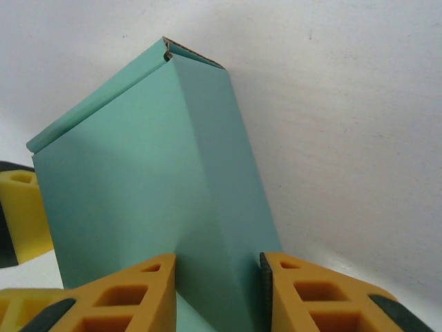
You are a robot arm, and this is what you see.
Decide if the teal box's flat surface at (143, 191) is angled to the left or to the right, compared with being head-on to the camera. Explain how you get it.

Normal (right, down, forward): [-0.51, 0.07, -0.86]
Result: left

